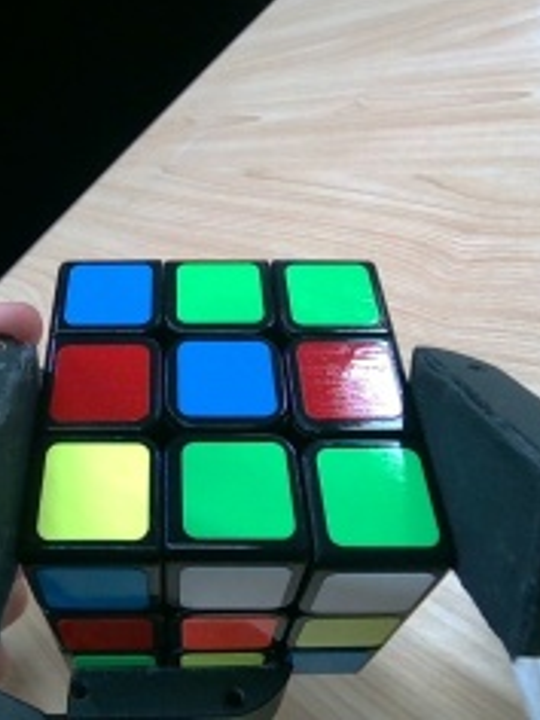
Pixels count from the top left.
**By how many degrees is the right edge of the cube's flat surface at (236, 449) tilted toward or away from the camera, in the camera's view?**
7° away

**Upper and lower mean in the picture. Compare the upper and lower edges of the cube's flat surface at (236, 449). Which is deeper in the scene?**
upper

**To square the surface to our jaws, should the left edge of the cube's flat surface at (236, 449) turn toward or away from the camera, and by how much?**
turn it 1° away from the camera

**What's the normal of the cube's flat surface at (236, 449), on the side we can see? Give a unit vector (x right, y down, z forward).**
[0.14, -0.59, -0.79]

